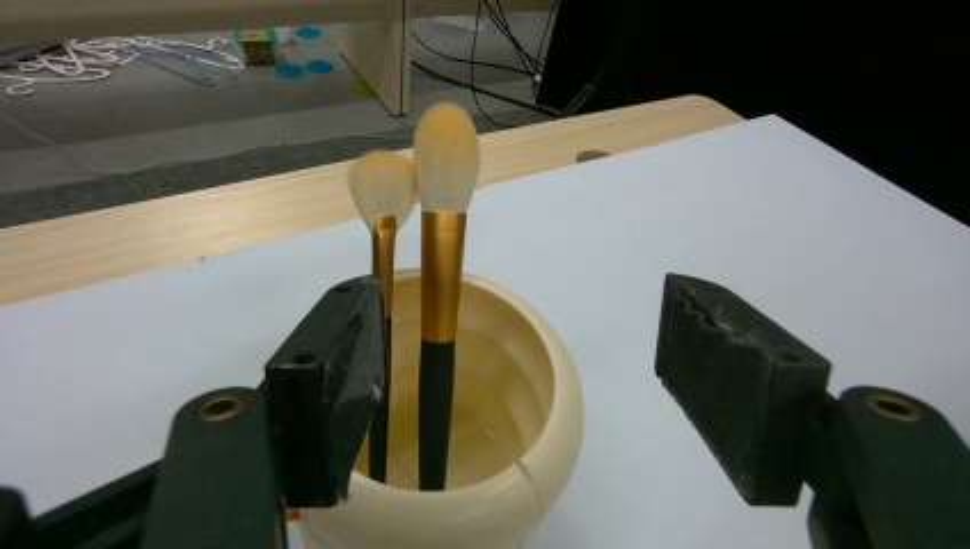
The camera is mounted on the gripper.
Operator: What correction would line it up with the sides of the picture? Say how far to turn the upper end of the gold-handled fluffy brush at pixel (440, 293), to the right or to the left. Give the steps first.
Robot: Ends: upper (449, 103); lower (432, 488)
Result: Turn it left by 3°
